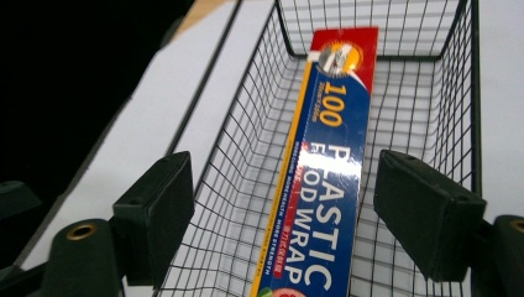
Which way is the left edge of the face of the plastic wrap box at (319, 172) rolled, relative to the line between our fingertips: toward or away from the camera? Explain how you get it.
Normal (right, down, forward): (-0.26, -0.45, -0.85)
Line between the fingertips: (1.00, 0.01, 0.01)
Result: away from the camera
